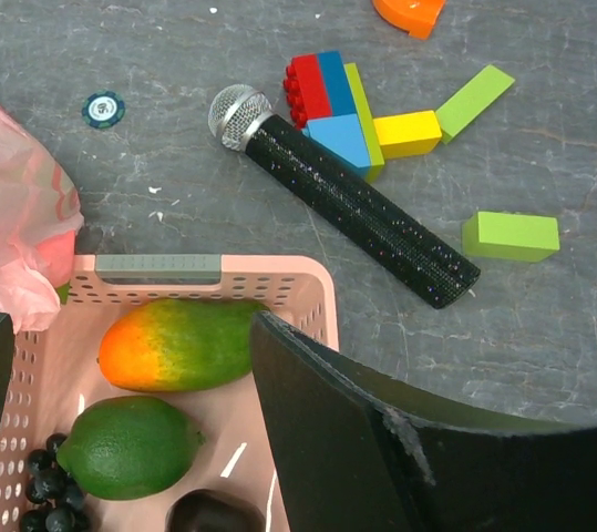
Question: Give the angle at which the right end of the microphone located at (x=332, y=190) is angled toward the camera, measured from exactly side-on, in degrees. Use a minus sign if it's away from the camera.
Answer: 6

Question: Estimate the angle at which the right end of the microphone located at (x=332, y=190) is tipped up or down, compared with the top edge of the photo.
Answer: down by 38°

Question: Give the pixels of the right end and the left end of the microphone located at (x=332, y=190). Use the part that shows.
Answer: (x=463, y=294) and (x=214, y=97)

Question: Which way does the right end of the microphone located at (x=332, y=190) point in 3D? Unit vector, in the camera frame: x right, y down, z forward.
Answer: (0.74, 0.67, -0.04)

